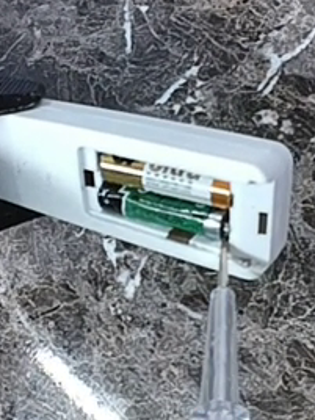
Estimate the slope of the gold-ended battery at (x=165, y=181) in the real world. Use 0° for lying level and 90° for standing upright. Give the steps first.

Ends: right (x=233, y=195); left (x=96, y=167)
Axis, left to right (right, down, forward): x=0.84, y=0.20, z=-0.50
Up: x=-0.38, y=-0.29, z=-0.88
Result: 3 deg.

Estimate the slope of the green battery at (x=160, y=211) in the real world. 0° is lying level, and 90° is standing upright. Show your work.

Ends: right (x=223, y=227); left (x=98, y=194)
Axis, left to right (right, down, forward): x=0.85, y=0.22, z=-0.48
Up: x=-0.38, y=-0.29, z=-0.88
Result: 2 deg.

